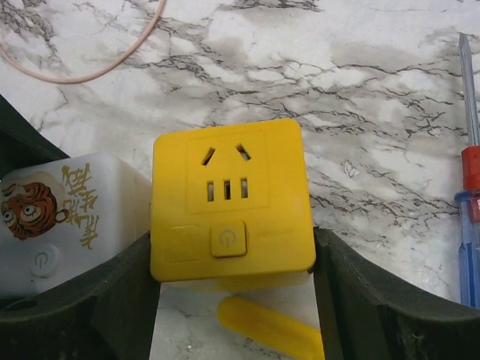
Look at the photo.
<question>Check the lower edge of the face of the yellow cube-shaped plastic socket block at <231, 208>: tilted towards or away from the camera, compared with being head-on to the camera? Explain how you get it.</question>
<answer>Normal (right, down, forward): [-0.17, -0.33, -0.93]
Result: towards</answer>
